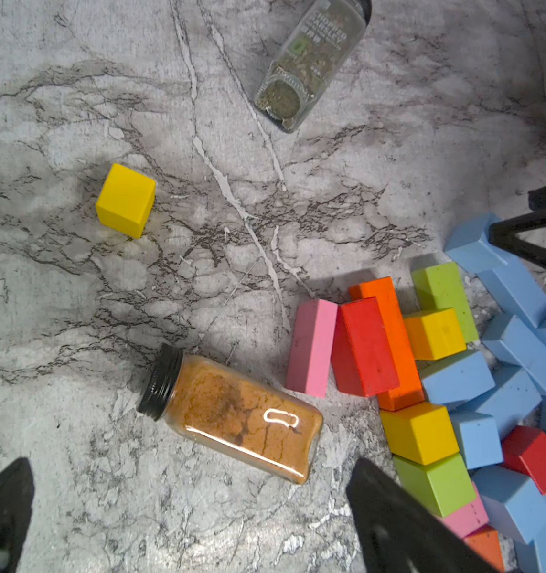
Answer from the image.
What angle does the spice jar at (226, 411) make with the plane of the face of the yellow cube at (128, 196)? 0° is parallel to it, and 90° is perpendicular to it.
0 deg.
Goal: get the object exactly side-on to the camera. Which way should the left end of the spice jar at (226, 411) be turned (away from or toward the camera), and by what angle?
Turn it 21 deg away from the camera.
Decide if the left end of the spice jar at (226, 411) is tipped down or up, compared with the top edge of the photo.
Up.
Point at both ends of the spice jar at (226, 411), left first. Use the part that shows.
(149, 374) and (314, 453)
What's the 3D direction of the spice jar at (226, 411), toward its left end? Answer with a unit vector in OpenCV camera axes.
x=-0.84, y=-0.43, z=-0.32
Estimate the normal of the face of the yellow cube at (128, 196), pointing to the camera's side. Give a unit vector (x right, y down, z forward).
x=0.42, y=-0.15, z=-0.90
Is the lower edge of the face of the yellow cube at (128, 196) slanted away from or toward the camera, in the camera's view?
Toward.
